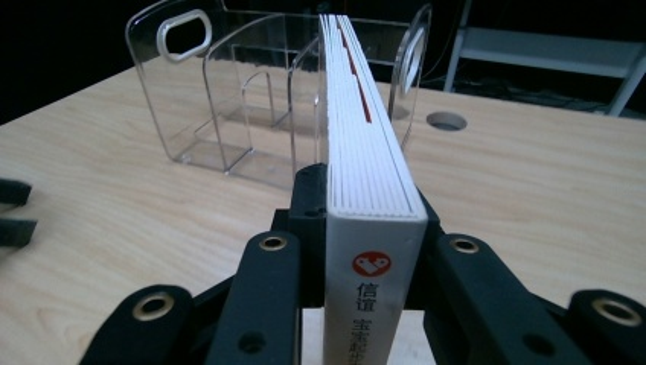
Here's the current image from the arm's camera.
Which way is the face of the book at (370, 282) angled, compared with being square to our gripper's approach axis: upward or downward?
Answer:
Down
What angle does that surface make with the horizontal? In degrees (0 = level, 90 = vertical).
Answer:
82 degrees
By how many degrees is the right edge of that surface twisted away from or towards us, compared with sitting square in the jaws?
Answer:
Towards by 1 degree
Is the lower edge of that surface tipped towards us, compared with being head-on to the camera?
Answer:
No
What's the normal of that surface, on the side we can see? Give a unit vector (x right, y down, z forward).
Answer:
(-0.01, 0.53, -0.85)
